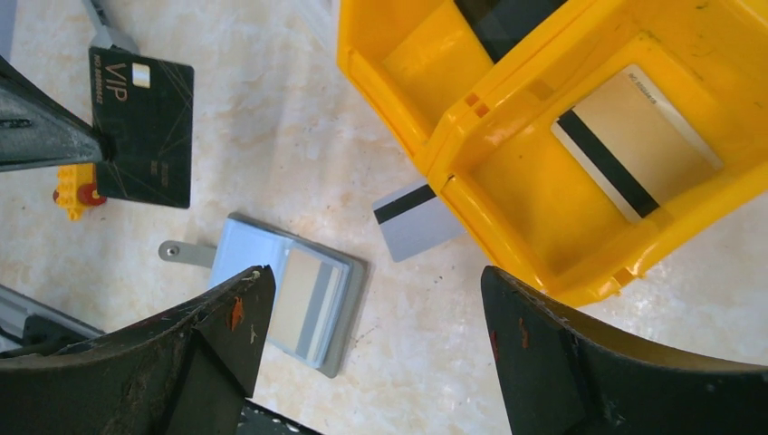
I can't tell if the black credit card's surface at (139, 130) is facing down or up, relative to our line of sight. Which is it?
down
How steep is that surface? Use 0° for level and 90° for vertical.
37 degrees
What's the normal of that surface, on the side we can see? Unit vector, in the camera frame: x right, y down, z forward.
[0.11, 0.36, -0.93]
